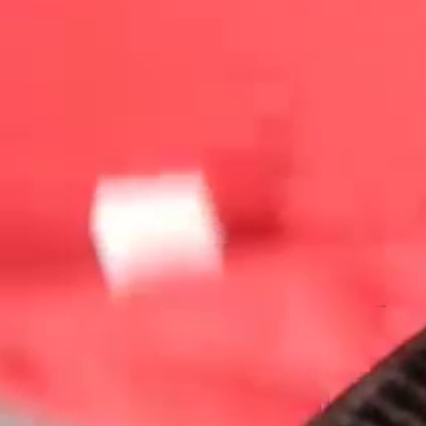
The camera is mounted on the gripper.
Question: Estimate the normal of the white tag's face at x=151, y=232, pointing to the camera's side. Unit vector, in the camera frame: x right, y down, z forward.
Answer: x=-0.31, y=0.38, z=-0.87

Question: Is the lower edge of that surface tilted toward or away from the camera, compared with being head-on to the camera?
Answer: Away from the camera.

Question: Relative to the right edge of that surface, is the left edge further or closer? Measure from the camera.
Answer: Further.

